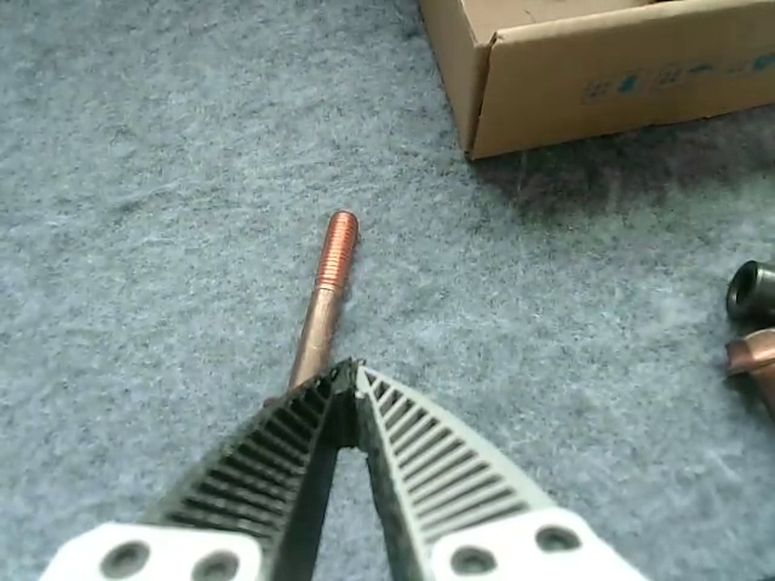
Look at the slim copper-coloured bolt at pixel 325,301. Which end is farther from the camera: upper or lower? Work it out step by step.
Ends: upper 348,212; lower 302,392
Axis, lower to upper (right, down, forward): [0.18, -0.88, 0.44]
Result: the upper end

